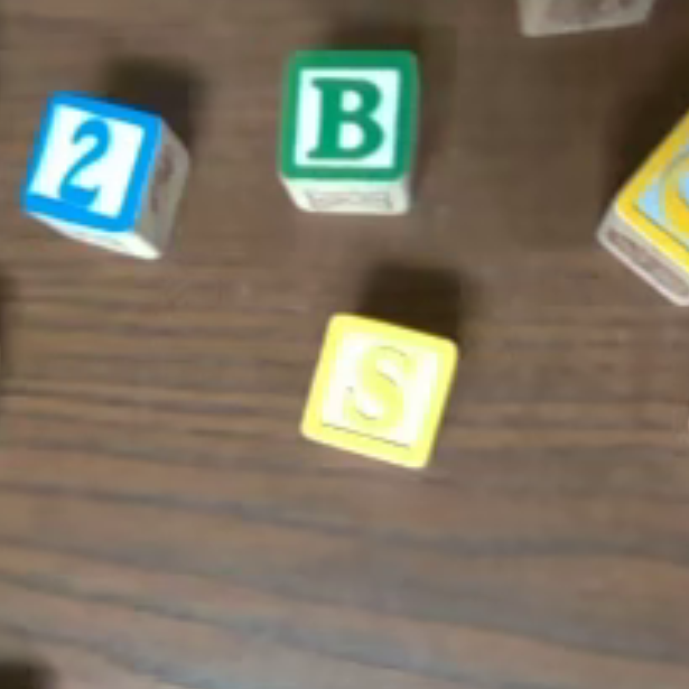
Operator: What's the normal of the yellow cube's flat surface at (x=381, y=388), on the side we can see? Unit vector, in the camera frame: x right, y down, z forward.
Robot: [-0.11, -0.13, -0.98]
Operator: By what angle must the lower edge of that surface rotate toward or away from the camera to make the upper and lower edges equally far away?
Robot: Turn it away from the camera by 5 degrees.
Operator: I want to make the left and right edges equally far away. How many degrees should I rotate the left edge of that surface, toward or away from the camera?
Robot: Turn it toward the camera by 5 degrees.
